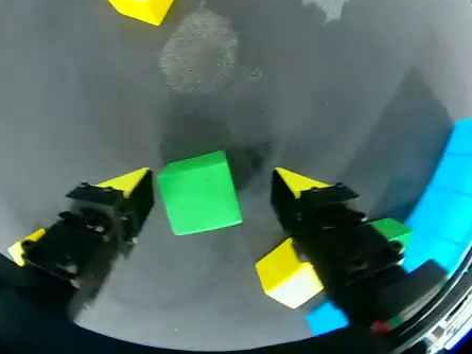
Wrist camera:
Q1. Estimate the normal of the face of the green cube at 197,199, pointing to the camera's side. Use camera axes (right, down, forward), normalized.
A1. [0.04, 0.17, -0.99]

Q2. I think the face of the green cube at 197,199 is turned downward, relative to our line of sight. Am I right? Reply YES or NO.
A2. YES

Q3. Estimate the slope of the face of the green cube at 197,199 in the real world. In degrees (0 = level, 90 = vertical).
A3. 6 deg

